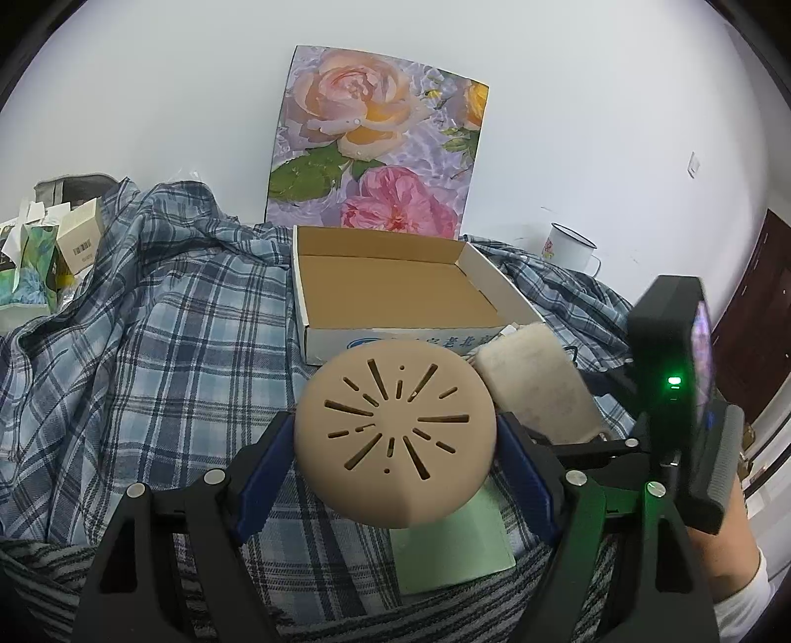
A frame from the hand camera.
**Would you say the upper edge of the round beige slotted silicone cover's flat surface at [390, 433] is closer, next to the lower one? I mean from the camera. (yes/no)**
No.

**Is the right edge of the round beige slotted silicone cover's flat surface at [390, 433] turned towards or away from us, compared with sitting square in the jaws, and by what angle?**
1 degree towards.

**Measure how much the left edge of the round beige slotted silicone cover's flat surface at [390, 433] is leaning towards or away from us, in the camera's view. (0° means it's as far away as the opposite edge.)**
1 degree away.

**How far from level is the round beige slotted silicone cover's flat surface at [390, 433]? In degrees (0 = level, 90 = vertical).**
15 degrees.

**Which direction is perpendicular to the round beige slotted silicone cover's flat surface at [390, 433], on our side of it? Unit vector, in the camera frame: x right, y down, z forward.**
[-0.01, -0.68, -0.74]

